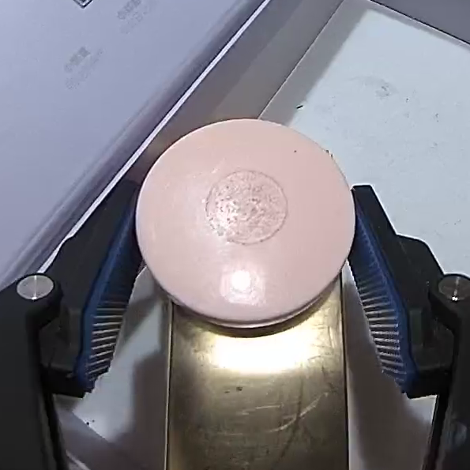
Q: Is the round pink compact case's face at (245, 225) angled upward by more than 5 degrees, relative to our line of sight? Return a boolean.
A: true
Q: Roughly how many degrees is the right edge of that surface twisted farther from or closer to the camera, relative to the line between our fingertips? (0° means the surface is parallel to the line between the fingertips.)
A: 2 degrees closer
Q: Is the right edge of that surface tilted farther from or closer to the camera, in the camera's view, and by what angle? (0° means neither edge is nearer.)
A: 1 degree closer
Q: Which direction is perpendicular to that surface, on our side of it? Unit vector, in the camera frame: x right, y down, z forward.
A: x=-0.03, y=-0.28, z=-0.96
